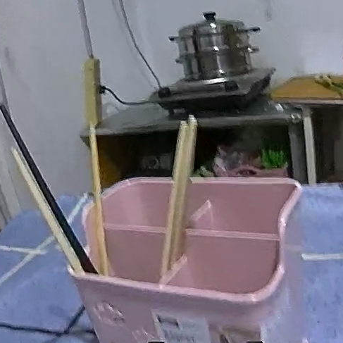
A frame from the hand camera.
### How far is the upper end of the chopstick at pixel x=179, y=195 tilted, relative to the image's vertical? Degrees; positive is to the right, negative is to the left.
7

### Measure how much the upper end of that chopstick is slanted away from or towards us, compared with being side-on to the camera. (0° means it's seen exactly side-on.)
Towards by 21 deg

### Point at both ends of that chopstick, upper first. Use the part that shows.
x=189, y=115 and x=169, y=275

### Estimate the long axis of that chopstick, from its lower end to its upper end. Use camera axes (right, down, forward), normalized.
[0.11, -0.95, -0.30]

